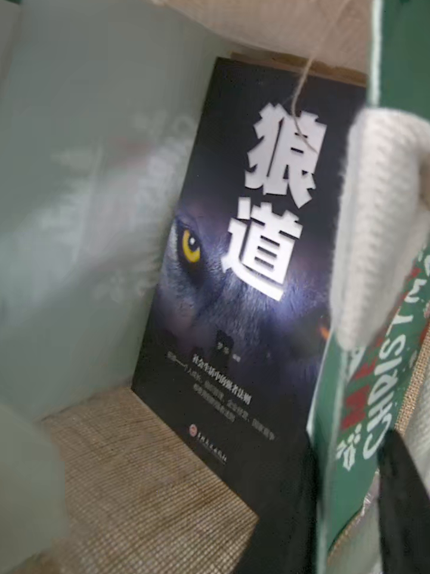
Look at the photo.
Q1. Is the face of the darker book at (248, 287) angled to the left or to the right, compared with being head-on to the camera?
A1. Left.

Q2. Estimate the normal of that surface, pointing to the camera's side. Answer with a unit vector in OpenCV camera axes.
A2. [-0.73, 0.04, -0.68]

